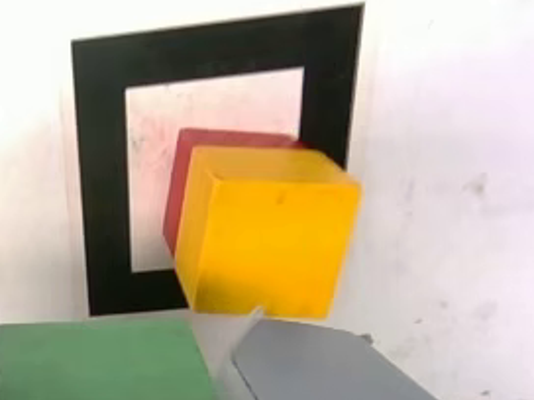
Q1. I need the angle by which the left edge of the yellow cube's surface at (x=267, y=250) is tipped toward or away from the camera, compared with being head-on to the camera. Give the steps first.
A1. Normal (right, down, forward): x=0.22, y=0.30, z=-0.93
Result: 14° toward

